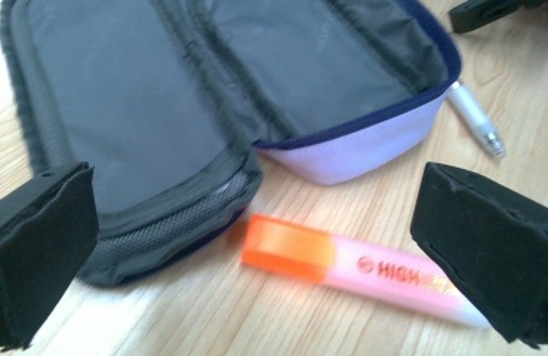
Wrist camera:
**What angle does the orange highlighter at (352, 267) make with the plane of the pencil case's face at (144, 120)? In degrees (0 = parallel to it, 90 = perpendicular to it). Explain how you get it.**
Ends: left (246, 236); right (492, 308)
Axis, right to left (right, down, forward): [-0.96, -0.27, -0.07]
Other normal: [0.02, -0.36, -0.93]
Result: 8 degrees.

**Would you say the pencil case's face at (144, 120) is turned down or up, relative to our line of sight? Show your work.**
Normal (right, down, forward): [0.02, -0.36, -0.93]
Result: Up.

